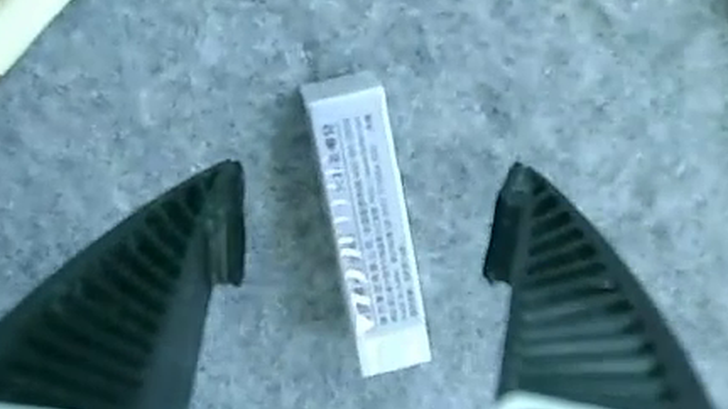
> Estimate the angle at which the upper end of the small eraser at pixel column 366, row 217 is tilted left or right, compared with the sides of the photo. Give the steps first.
Ends: upper column 339, row 77; lower column 396, row 371
Result: Left by 11 degrees
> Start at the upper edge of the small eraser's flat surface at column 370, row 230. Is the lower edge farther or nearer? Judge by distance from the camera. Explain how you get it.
Normal (right, down, forward): (0.17, 0.36, -0.92)
Result: Farther
